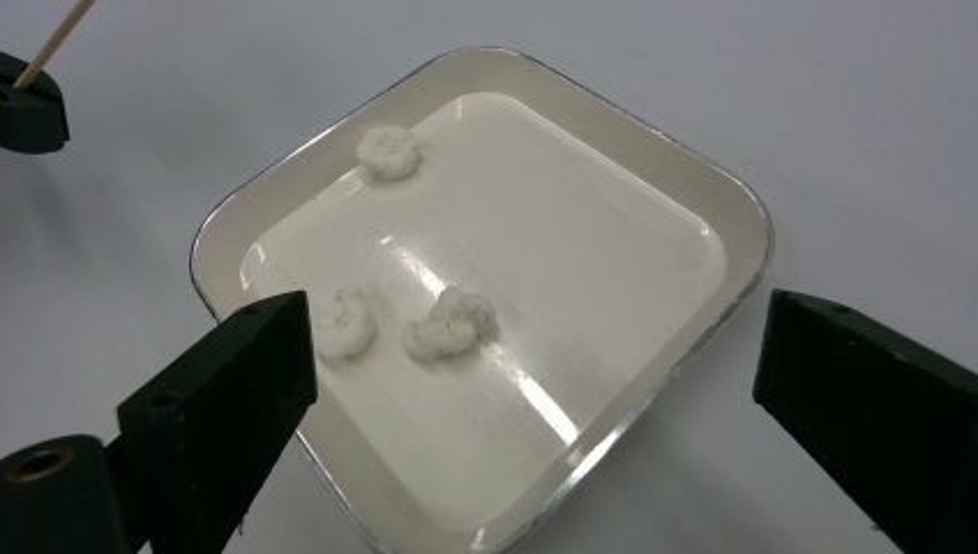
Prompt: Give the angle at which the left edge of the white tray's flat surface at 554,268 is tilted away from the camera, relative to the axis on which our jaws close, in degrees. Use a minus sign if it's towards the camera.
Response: 7

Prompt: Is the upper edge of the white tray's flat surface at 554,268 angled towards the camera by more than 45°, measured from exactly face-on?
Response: no

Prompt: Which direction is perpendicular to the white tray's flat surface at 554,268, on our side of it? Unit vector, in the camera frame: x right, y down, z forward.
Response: (-0.11, -0.51, -0.86)

